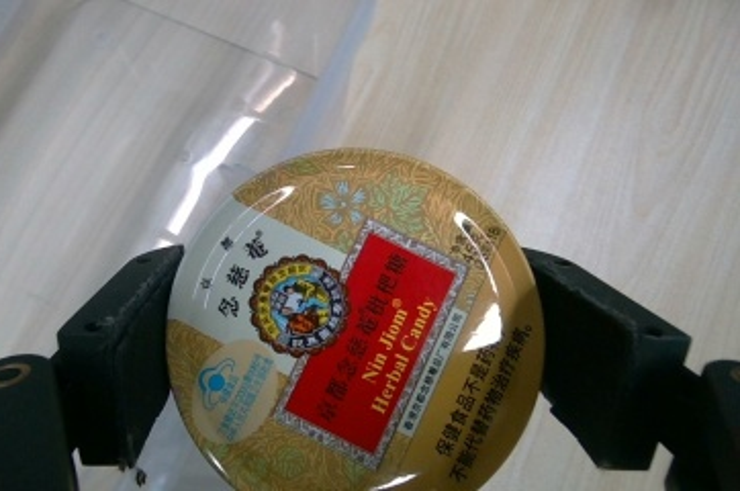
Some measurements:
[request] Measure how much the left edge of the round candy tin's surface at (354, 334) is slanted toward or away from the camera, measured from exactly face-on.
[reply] Toward the camera by 5°
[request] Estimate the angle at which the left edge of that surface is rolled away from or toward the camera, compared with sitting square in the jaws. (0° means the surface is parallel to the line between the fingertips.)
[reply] Away from the camera by 2°
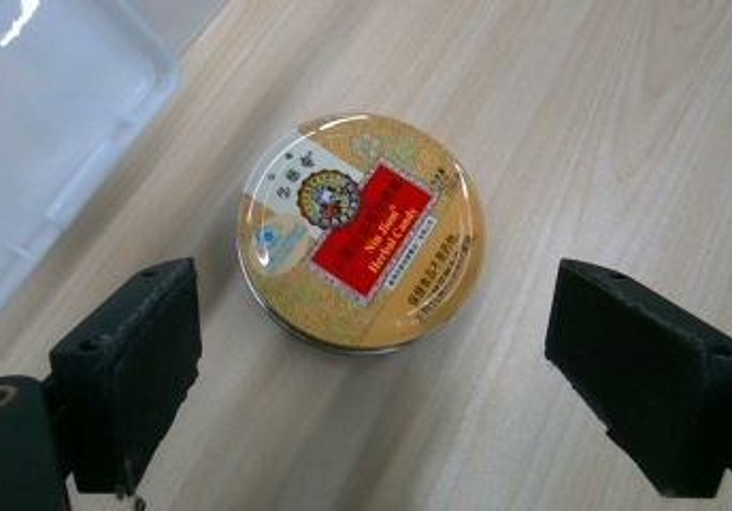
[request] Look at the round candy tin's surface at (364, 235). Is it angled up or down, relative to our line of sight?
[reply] Up
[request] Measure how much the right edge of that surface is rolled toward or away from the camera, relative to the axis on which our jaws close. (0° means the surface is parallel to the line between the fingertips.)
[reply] Away from the camera by 5°
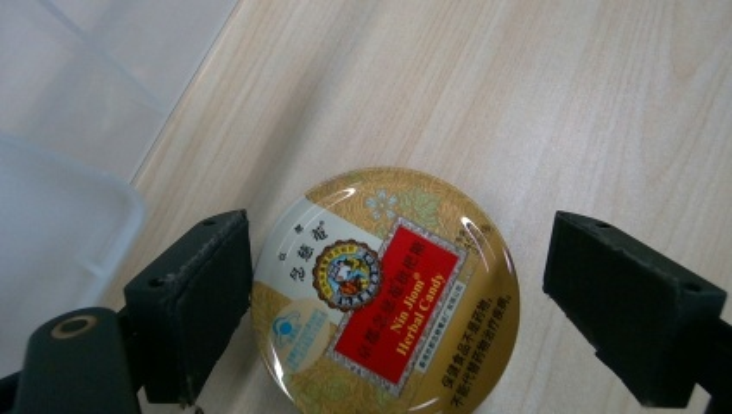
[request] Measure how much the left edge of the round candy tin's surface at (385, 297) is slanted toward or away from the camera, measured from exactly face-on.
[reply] Toward the camera by 5°
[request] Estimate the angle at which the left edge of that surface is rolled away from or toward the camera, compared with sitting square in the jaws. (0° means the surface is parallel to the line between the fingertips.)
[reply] Toward the camera by 2°
